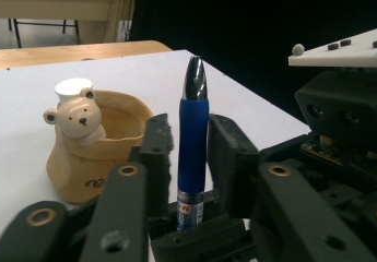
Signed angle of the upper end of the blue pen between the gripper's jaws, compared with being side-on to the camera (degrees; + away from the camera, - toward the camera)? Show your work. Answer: Ends: upper column 197, row 56; lower column 190, row 230
Axis, lower to upper (right, down, forward): (0.04, -1.00, -0.01)
Result: -4
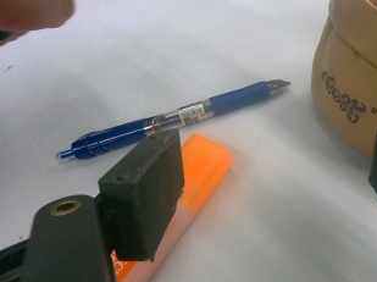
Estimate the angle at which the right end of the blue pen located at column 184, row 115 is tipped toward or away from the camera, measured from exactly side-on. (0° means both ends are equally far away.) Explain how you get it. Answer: Ends: right column 289, row 82; left column 58, row 156
Axis, left to right (right, down, forward): (0.94, -0.32, -0.13)
Result: Toward by 8°.
